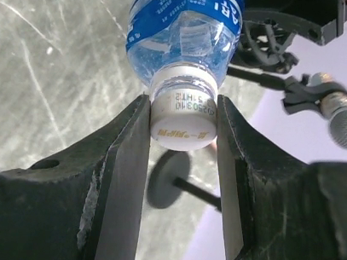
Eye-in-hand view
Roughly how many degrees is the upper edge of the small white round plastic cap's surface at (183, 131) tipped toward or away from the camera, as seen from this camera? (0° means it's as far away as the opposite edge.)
Toward the camera by 47°
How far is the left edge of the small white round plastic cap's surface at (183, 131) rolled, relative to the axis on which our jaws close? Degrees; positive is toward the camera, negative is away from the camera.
0
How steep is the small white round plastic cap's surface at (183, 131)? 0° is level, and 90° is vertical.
57°
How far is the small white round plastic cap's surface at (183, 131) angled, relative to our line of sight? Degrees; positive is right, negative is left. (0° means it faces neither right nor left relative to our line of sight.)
-3
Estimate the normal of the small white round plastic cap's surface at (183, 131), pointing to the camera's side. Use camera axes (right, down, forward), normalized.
[-0.06, 0.73, -0.68]
